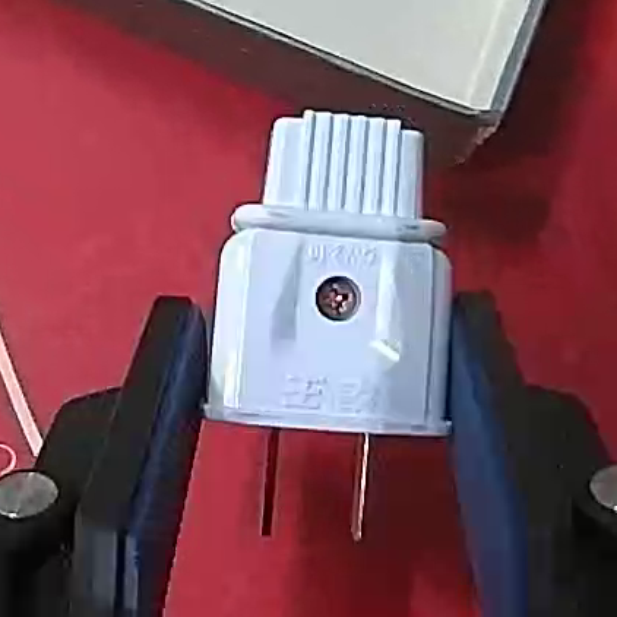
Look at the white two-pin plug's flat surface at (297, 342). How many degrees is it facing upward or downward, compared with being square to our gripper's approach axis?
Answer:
38° upward.
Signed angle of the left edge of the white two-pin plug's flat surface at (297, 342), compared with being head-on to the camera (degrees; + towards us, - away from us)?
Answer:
7
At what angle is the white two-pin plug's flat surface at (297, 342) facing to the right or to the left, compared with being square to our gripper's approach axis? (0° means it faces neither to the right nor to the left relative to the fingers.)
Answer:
9° to the right.
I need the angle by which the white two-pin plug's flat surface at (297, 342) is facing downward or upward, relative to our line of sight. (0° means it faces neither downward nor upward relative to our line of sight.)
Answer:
7° upward.
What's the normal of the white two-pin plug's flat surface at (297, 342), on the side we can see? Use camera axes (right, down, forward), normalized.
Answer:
x=0.13, y=-0.16, z=-0.98
